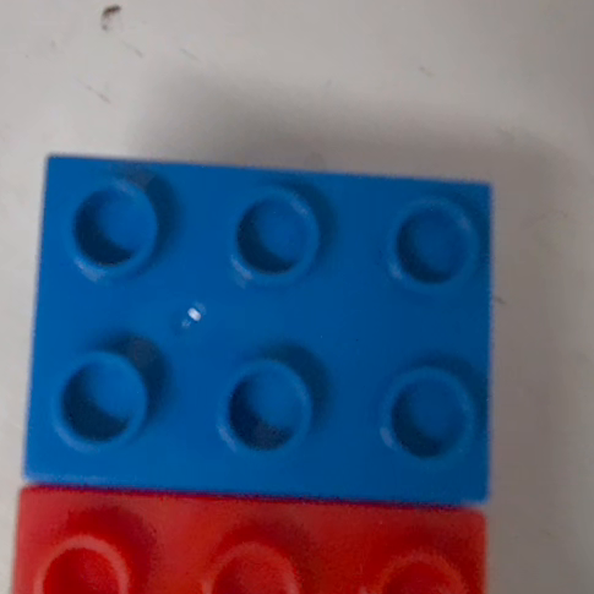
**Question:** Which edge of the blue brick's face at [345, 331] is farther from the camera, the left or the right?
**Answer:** right

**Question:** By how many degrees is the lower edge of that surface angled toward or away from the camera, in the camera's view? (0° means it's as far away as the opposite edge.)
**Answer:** toward by 7°

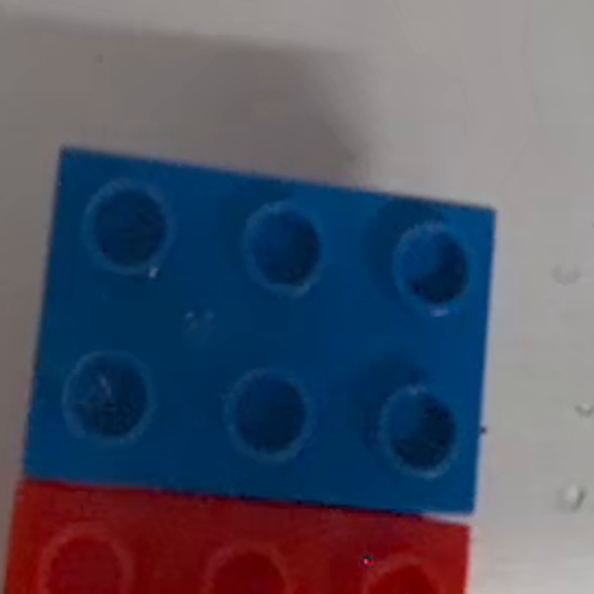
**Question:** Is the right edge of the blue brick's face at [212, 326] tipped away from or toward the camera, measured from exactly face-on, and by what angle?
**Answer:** away by 5°

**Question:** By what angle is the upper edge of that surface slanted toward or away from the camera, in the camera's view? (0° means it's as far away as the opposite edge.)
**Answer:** away by 4°

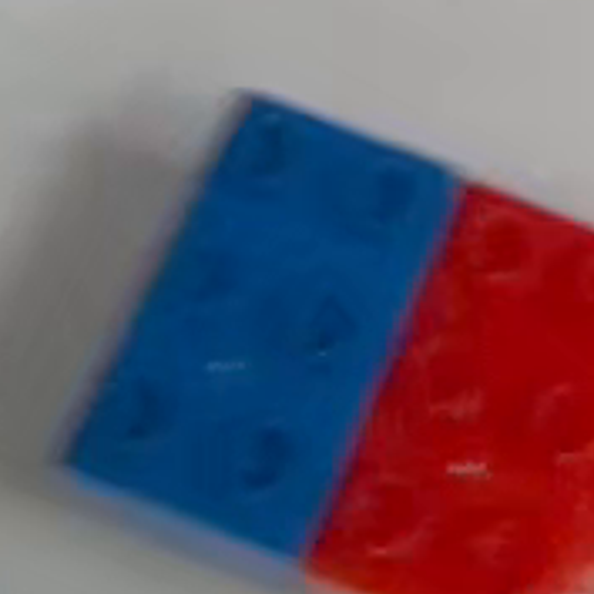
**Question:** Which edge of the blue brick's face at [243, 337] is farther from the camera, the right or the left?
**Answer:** left

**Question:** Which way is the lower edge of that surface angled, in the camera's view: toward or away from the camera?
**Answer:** toward

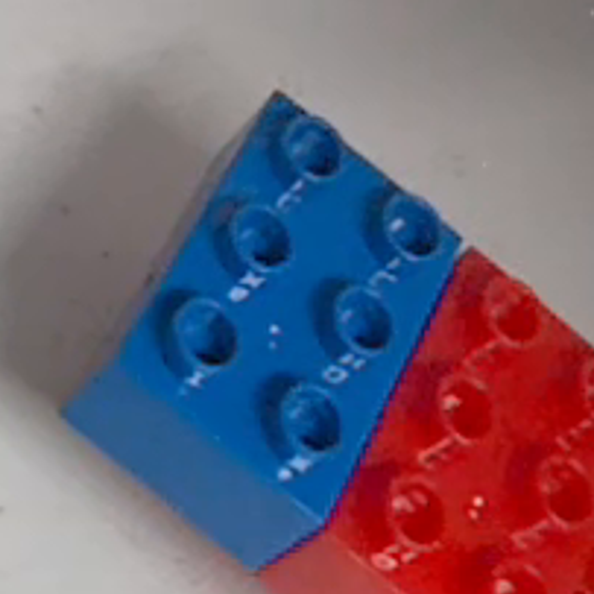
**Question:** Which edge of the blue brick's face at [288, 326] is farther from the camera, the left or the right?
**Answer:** right

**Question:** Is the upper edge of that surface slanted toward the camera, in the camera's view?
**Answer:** no

